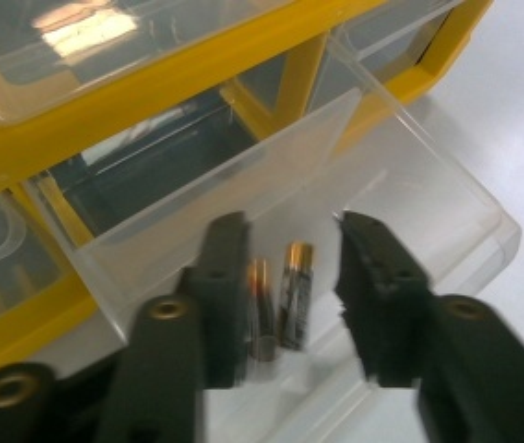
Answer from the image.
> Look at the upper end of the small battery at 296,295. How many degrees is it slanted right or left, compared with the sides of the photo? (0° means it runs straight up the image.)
right by 4 degrees
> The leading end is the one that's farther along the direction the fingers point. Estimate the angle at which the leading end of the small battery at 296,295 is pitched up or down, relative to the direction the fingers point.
up by 46 degrees
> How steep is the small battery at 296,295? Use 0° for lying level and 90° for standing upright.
2 degrees
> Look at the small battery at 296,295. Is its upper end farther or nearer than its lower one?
farther
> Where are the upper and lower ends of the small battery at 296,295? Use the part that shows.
300,242 and 293,349
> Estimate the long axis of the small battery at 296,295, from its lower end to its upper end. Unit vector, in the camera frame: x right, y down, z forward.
(0.10, -0.89, 0.45)
